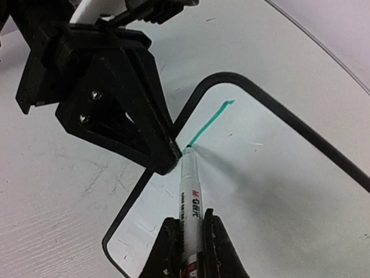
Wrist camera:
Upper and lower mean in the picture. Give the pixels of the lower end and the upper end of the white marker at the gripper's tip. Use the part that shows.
<193, 277> and <188, 146>
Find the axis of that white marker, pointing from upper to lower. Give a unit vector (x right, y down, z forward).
(0.00, 0.46, -0.89)
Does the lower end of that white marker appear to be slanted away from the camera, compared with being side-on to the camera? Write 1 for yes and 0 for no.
0
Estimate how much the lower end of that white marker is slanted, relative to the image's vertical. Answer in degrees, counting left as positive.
-2
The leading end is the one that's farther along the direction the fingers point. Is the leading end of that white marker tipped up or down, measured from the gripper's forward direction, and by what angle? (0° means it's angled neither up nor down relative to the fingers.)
8° down.
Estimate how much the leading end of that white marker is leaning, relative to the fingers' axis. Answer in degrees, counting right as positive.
-1
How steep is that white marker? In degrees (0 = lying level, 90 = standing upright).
33°.
